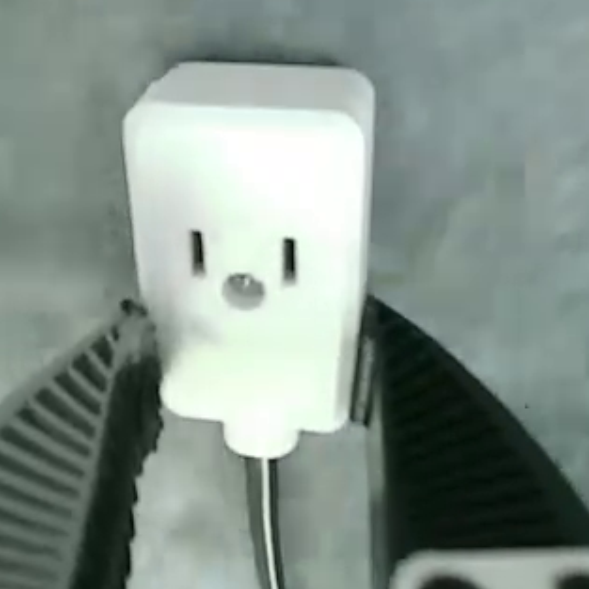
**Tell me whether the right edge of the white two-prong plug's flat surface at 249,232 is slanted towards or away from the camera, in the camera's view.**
towards the camera

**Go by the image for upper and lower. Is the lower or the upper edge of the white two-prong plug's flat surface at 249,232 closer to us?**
the upper edge

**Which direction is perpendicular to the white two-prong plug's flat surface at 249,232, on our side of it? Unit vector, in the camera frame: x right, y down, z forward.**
(-0.12, 0.57, -0.81)

